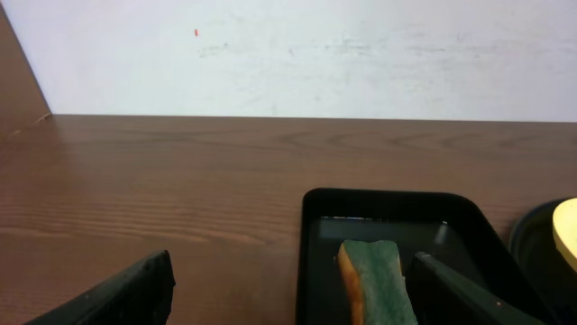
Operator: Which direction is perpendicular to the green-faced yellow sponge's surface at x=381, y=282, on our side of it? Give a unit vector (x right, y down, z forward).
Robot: [0.04, -0.84, -0.55]
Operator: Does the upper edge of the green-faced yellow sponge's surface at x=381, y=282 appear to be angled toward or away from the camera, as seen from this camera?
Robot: away from the camera
